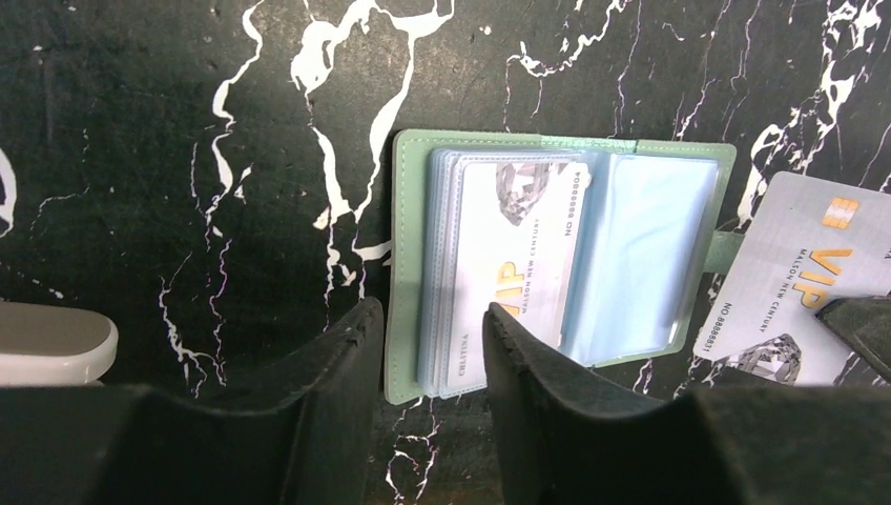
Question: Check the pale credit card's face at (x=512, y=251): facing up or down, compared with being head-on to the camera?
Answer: down

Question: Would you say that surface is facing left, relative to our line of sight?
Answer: no

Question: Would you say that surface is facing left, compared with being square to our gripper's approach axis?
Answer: no

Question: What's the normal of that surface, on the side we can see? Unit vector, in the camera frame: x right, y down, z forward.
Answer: [0.44, 0.32, -0.84]

